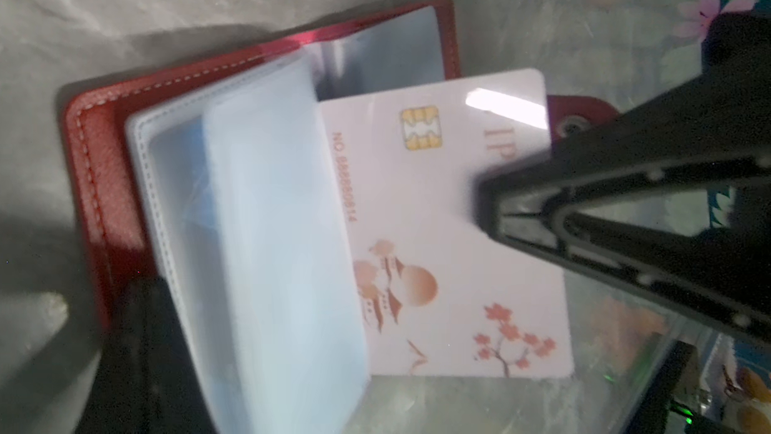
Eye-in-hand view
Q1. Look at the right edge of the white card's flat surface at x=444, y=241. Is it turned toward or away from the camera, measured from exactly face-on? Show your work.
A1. Normal (right, down, forward): [0.15, 0.46, -0.88]
Result: away

